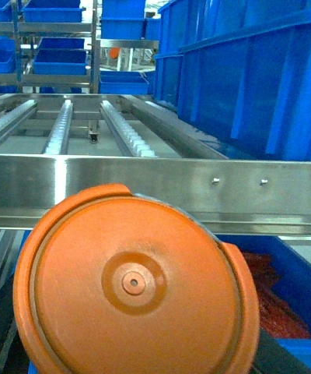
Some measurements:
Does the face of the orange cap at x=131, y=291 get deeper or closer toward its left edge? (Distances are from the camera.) closer
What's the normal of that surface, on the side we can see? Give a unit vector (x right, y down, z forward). x=0.28, y=-0.23, z=-0.93
